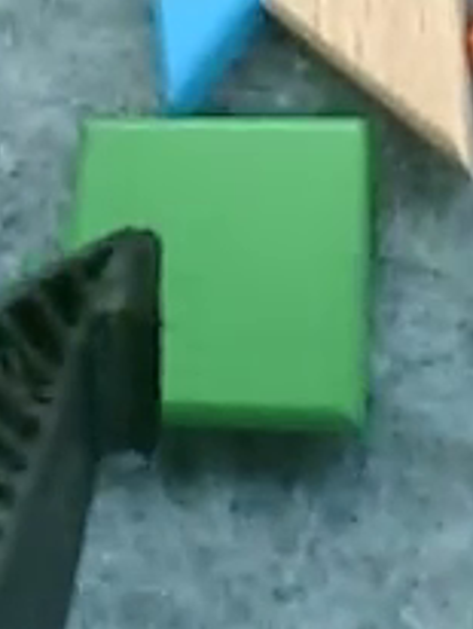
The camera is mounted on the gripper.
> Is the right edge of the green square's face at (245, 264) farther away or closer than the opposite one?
closer
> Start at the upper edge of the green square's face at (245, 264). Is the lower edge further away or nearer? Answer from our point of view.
nearer
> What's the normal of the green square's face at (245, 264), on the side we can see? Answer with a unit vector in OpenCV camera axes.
[-0.18, -0.22, -0.96]
